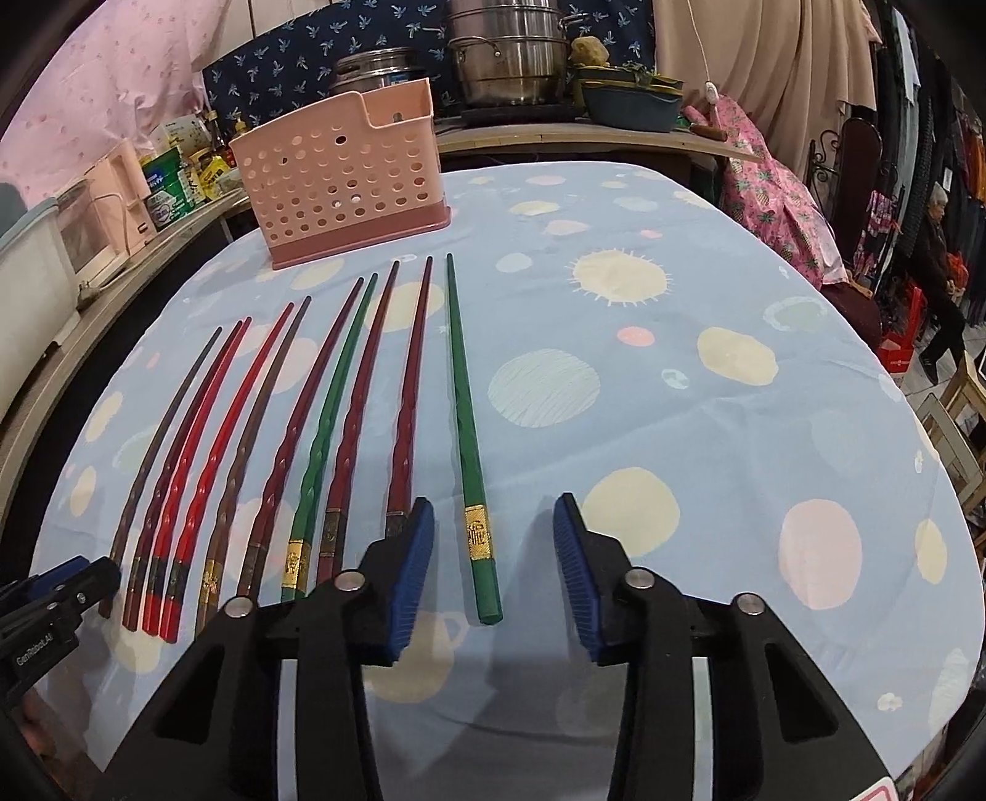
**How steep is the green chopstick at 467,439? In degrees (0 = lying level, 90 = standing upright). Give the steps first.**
Ends: upper 449,253; lower 490,624
Axis, lower to upper (right, down, forward): [-0.13, -0.71, 0.69]
Up: [-0.12, -0.67, -0.73]
Result: 1 degree

